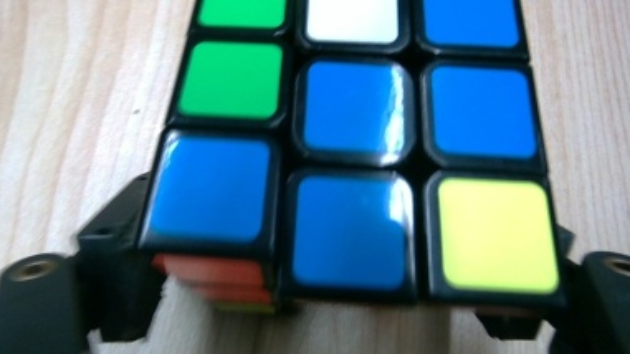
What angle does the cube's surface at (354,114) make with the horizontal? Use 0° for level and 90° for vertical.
1°
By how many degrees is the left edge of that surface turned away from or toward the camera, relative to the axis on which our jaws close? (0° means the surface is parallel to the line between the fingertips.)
Away by 2°
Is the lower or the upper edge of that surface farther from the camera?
Upper
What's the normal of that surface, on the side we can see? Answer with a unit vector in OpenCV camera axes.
(0.05, -0.37, -0.93)
